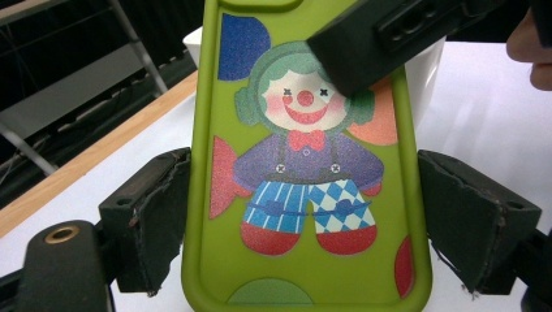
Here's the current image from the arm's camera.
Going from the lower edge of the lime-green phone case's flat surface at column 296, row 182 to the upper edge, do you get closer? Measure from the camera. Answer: no
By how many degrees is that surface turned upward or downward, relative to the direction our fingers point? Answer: up by 32°
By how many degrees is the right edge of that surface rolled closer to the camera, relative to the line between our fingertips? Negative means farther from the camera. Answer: -1
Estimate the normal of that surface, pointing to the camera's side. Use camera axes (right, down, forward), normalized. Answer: x=0.02, y=-0.25, z=-0.97
